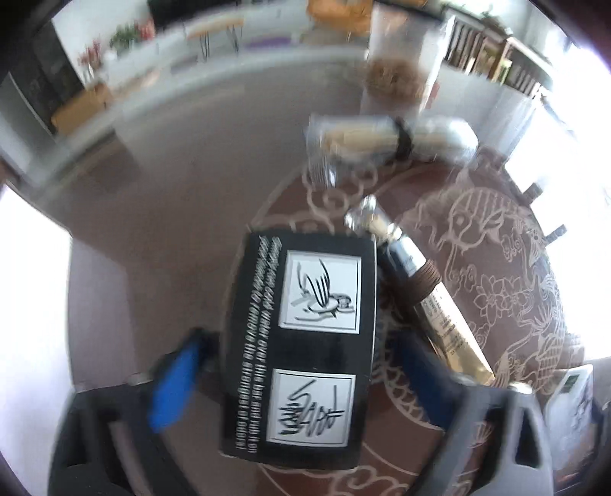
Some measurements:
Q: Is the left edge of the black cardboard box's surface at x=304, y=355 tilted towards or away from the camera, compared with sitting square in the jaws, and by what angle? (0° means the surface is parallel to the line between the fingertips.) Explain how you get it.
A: Normal (right, down, forward): (-0.01, -0.39, -0.92)
Line between the fingertips: (1.00, 0.01, 0.04)
Result: Away by 3°
